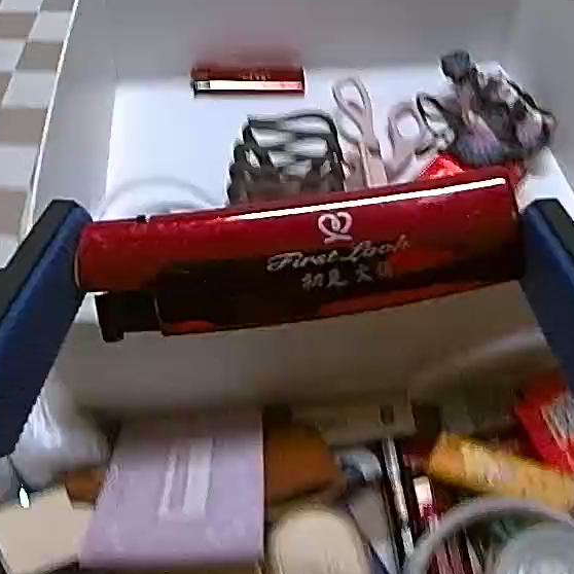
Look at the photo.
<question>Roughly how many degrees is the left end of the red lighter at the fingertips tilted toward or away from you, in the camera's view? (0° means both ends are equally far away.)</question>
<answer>0 degrees.</answer>
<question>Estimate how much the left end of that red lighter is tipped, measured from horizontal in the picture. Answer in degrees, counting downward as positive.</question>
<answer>8</answer>
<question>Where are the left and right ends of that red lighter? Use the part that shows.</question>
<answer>x=78, y=286 and x=519, y=223</answer>
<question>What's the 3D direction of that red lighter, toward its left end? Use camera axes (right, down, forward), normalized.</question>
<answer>(-0.99, 0.14, 0.03)</answer>
